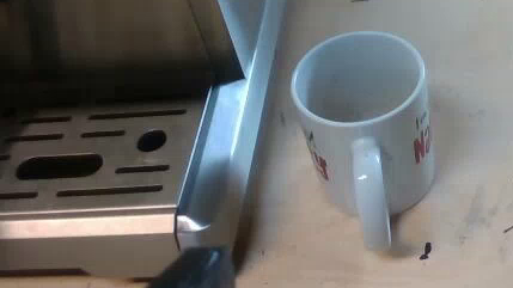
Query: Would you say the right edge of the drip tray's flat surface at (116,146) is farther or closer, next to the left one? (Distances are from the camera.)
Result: closer
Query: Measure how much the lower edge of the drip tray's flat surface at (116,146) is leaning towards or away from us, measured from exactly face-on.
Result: towards us by 44 degrees
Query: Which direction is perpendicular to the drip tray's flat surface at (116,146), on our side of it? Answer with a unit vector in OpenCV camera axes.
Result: [-0.25, -0.65, -0.72]
